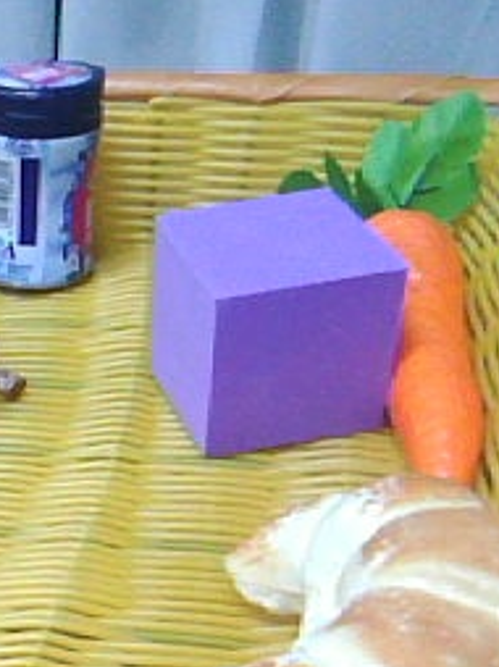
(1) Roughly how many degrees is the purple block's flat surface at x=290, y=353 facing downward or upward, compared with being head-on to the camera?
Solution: 35 degrees downward
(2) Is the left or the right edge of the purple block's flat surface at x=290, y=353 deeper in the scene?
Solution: the right edge
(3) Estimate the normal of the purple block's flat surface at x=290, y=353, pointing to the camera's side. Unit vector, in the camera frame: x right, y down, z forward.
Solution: x=0.36, y=0.52, z=-0.78
